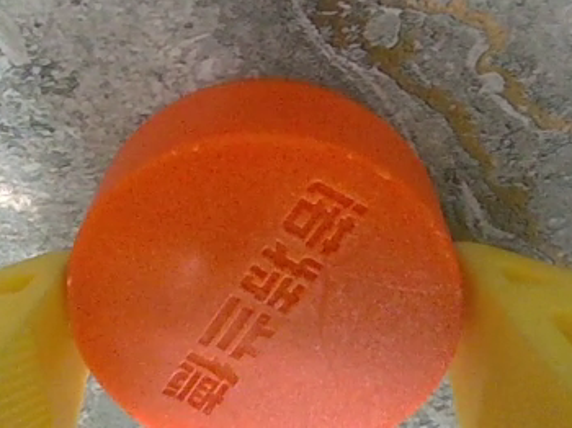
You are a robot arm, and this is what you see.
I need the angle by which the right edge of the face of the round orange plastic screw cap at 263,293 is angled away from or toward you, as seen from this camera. Toward me by 3°.
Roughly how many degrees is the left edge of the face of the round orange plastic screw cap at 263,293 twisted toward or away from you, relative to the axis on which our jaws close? Away from me by 3°.
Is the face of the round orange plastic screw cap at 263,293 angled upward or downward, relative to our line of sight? Downward.
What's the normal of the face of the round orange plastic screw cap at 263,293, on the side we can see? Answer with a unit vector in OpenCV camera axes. x=-0.01, y=0.52, z=-0.85
